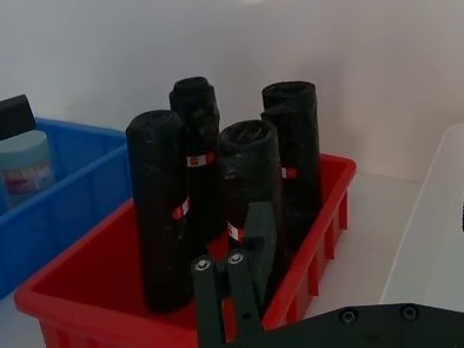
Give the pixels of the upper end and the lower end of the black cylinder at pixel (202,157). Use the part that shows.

(194,77) and (210,241)

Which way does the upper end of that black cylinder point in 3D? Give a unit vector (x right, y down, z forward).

[-0.09, -0.86, -0.51]

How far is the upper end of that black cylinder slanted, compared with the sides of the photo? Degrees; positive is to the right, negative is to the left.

-6

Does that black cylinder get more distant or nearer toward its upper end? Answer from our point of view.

Nearer.

